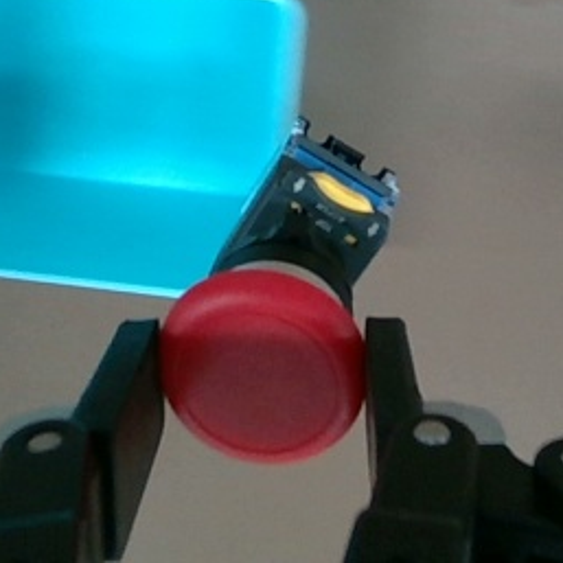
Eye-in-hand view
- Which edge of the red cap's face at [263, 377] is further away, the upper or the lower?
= lower
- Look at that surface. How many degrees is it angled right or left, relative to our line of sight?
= 11 deg left
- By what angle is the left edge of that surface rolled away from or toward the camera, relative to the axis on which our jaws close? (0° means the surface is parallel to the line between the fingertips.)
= 6 deg away
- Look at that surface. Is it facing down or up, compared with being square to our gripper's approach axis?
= down
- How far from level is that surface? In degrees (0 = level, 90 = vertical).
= 3 deg
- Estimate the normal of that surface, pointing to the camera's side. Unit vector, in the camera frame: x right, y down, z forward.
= [-0.14, 0.49, -0.86]
